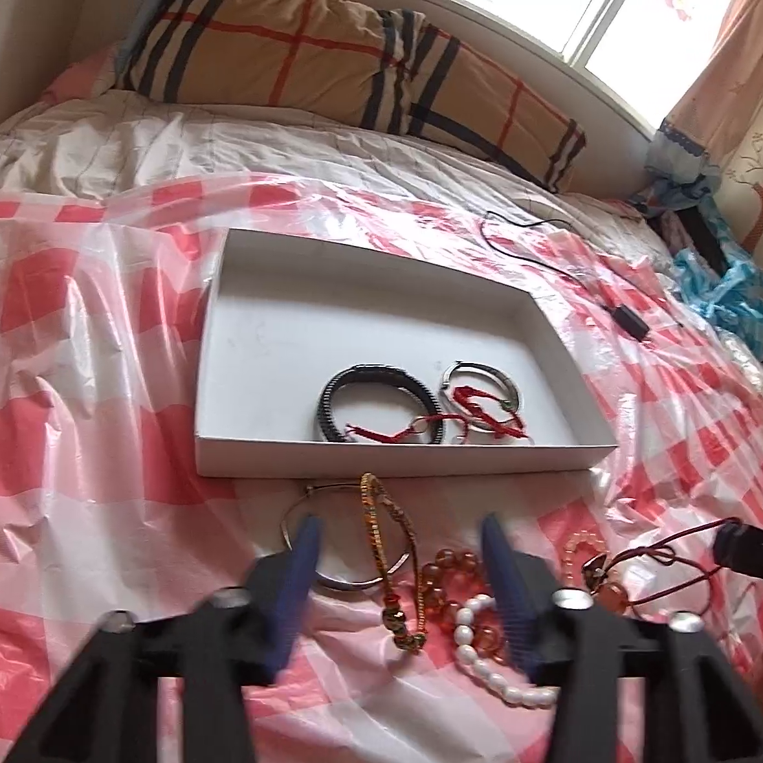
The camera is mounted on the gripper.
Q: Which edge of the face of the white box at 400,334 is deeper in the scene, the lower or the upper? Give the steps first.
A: Normal (right, down, forward): [0.35, -0.63, -0.69]
Result: upper
